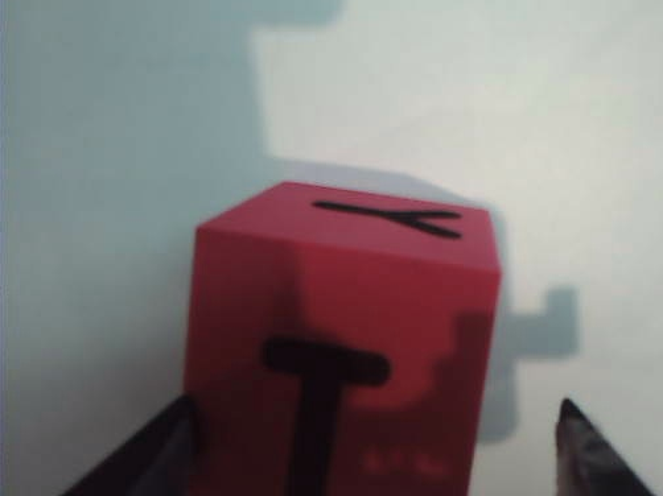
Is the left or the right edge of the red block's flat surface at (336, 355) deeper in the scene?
left
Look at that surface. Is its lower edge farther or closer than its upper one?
farther
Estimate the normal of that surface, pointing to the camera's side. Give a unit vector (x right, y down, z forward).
x=-0.14, y=0.23, z=-0.96
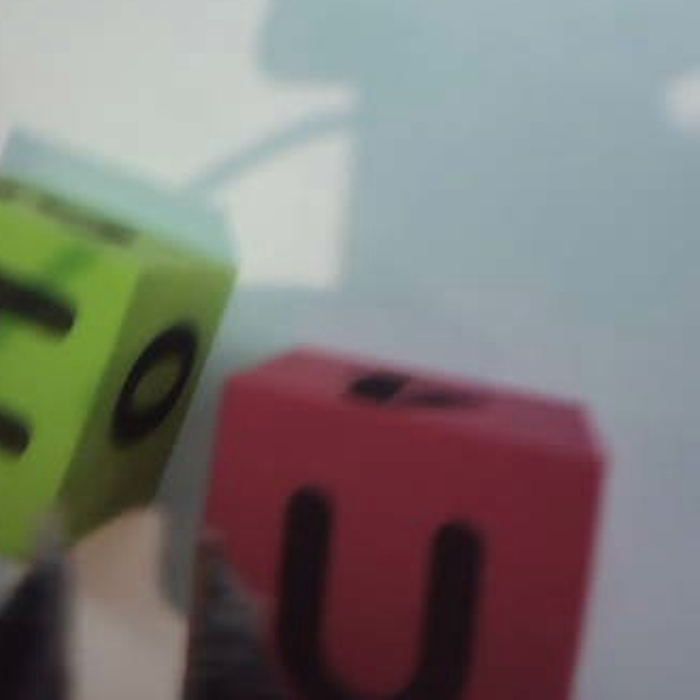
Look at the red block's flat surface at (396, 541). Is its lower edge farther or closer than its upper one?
farther
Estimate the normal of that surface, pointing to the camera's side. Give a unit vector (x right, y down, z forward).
x=-0.15, y=0.07, z=-0.99
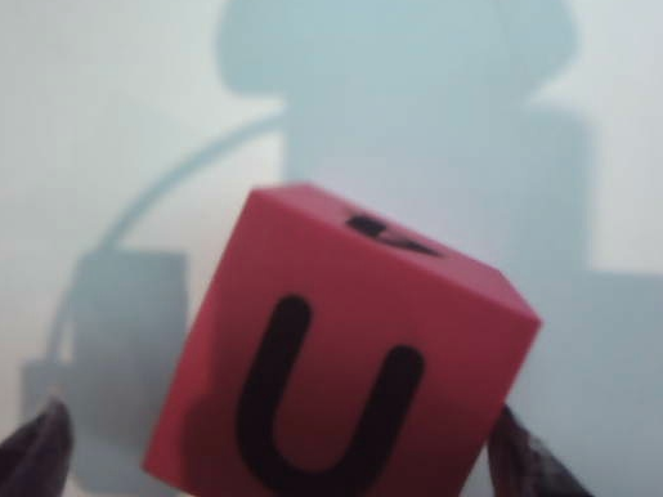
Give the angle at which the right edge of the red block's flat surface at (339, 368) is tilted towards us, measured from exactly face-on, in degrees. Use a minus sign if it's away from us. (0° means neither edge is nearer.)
6
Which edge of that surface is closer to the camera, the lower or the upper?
upper
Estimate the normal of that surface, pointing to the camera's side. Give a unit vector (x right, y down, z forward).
x=-0.11, y=0.14, z=-0.98
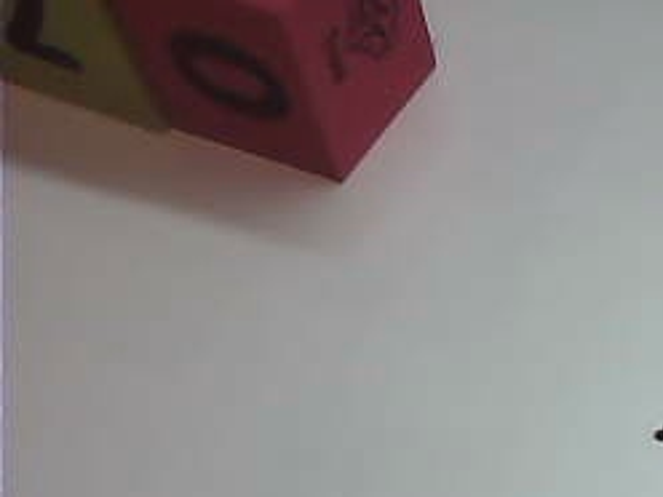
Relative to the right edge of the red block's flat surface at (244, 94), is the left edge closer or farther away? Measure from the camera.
farther away
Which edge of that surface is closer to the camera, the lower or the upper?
upper
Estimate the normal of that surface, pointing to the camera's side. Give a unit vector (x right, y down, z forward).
x=-0.49, y=0.71, z=-0.52
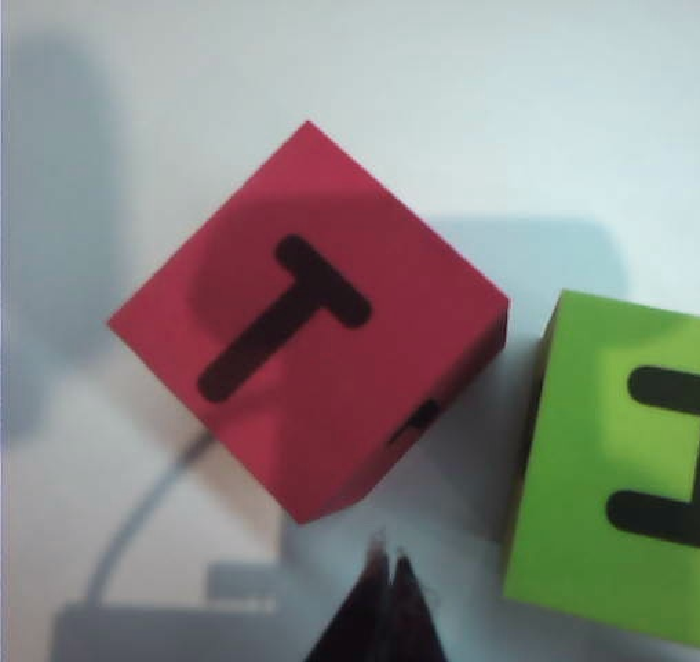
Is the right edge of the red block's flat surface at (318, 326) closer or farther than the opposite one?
closer
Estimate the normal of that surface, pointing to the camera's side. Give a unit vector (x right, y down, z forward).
x=-0.22, y=-0.17, z=-0.96
